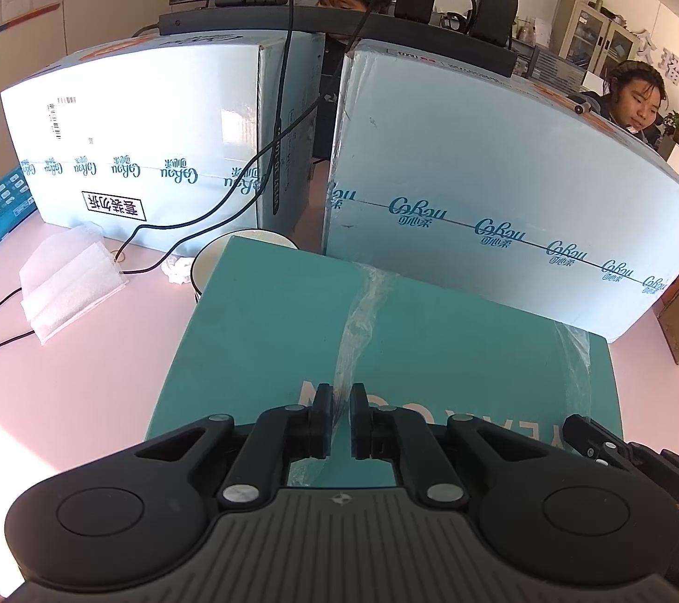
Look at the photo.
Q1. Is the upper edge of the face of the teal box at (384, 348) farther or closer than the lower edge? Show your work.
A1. Normal (right, down, forward): (0.17, -0.53, -0.83)
Result: Farther.

